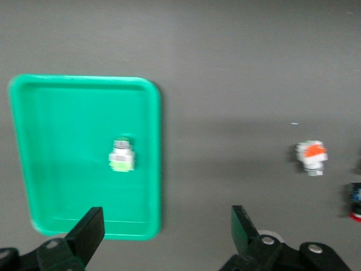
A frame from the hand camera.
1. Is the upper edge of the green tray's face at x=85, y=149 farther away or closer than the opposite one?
closer
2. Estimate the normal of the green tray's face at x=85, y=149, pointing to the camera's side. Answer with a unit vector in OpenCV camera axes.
(-0.03, 0.25, -0.97)
